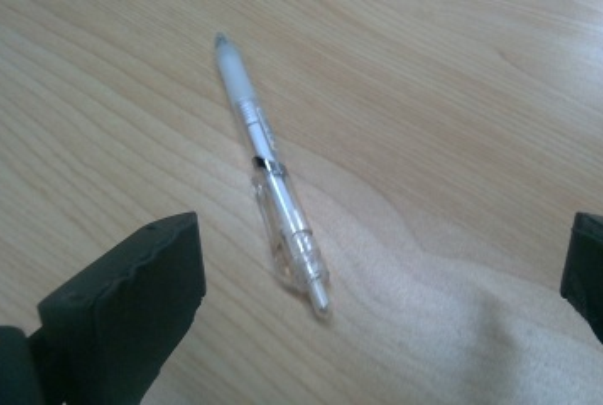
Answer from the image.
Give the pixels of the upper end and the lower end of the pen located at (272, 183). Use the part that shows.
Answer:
(222, 33) and (319, 320)
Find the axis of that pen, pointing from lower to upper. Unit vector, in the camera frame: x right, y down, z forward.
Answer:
x=-0.30, y=-0.84, z=0.45
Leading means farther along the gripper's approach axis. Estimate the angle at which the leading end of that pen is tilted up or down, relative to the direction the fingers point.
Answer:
Up by 46 deg
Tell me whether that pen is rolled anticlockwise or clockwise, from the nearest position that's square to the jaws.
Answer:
Anticlockwise
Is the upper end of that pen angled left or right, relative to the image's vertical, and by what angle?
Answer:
Left by 19 deg
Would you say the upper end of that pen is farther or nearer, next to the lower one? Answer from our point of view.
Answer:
Farther
